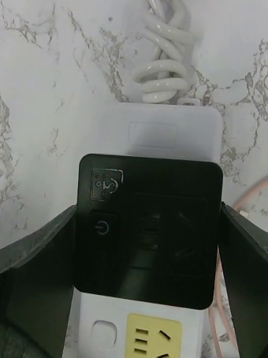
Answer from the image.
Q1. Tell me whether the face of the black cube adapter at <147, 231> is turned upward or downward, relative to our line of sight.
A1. downward

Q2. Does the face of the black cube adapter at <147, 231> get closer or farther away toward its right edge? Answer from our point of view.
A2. closer

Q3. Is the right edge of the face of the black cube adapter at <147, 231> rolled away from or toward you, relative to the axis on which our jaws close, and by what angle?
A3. toward me by 8°

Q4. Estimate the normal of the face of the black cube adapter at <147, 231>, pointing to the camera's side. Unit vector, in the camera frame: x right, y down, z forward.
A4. x=-0.20, y=0.07, z=-0.98

